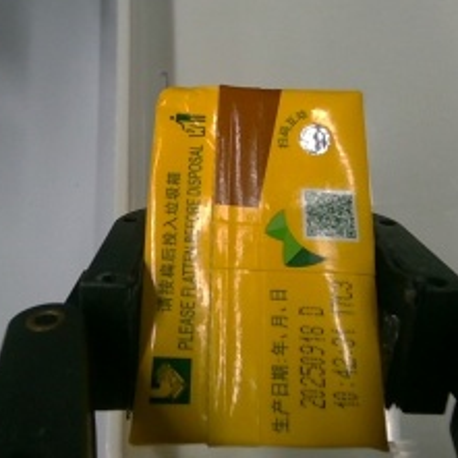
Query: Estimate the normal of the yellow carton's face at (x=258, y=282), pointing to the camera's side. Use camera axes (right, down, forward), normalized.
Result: (0.01, -0.23, -0.97)
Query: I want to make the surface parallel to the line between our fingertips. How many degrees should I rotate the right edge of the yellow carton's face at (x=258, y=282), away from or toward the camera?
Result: Turn it 3° away from the camera.
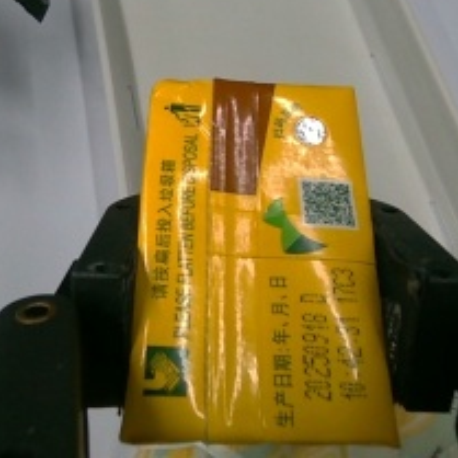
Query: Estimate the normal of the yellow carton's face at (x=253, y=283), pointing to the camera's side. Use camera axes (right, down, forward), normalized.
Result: (0.08, -0.30, -0.95)
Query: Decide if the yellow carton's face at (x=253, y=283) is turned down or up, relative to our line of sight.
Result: Up.
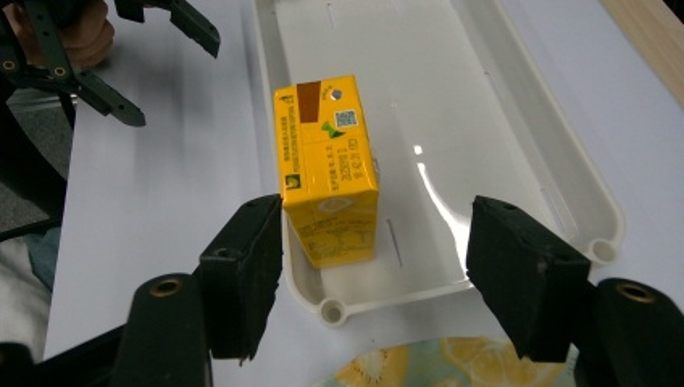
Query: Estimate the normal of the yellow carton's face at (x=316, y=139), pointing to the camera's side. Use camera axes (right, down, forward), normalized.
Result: (-0.06, -0.44, -0.90)
